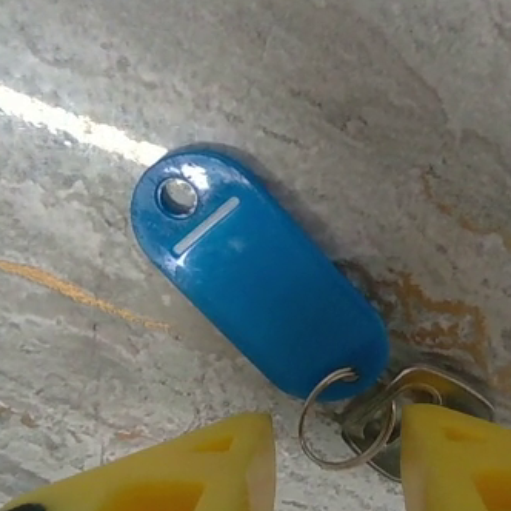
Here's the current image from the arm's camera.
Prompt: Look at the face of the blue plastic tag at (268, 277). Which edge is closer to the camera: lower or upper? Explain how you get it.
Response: Normal (right, down, forward): [-0.20, 0.37, -0.91]
Result: The upper edge

